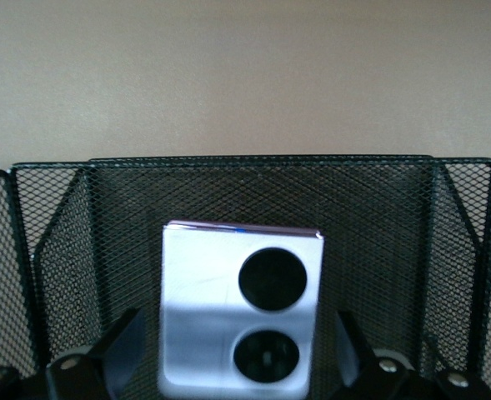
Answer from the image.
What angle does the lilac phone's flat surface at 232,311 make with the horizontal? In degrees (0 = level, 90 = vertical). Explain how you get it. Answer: Normal (right, down, forward): x=-0.04, y=0.14, z=-0.99
Up: x=-0.05, y=0.14, z=-0.99
Result: 0°
